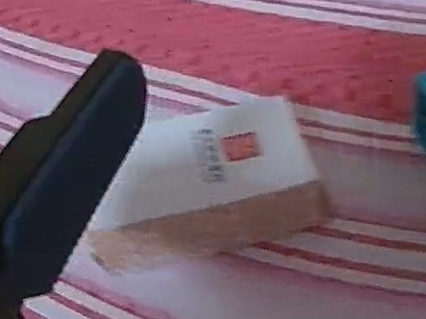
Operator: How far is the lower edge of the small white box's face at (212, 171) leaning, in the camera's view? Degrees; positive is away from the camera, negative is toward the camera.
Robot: -36
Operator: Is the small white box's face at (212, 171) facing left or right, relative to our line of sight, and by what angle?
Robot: 13 degrees left
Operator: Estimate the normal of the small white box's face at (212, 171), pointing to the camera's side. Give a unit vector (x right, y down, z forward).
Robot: x=-0.19, y=-0.59, z=-0.79
